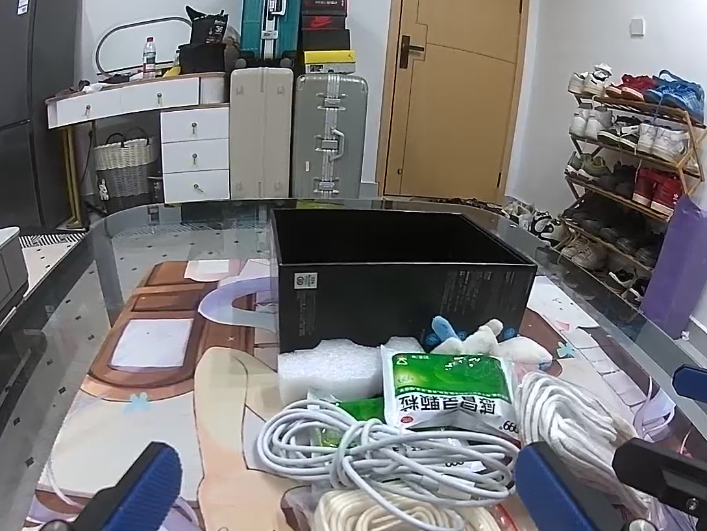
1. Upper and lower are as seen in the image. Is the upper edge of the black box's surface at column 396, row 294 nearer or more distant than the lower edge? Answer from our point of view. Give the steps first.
Normal (right, down, forward): x=0.24, y=0.38, z=-0.89
Result: nearer
